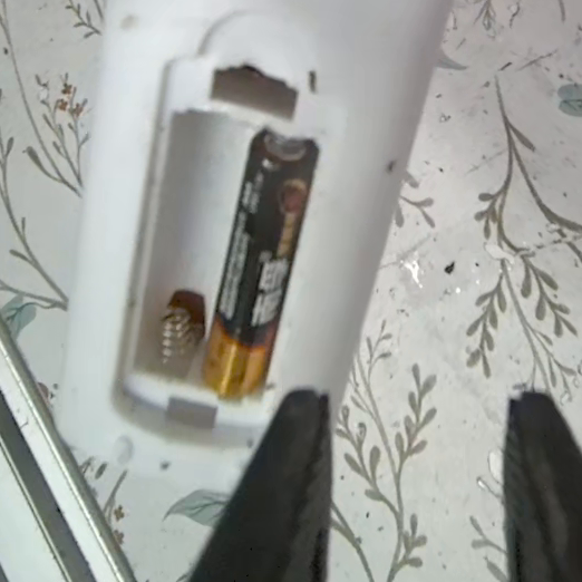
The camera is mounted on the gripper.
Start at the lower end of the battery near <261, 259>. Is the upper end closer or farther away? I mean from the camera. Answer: Closer
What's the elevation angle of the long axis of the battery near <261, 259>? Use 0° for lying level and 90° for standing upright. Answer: 20 deg
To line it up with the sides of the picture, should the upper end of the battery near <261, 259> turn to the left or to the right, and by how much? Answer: Turn it 12 deg to the left
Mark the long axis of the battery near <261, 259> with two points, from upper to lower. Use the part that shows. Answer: <289, 133> and <230, 399>
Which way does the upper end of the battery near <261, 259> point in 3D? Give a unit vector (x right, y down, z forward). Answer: [0.19, -0.78, -0.59]
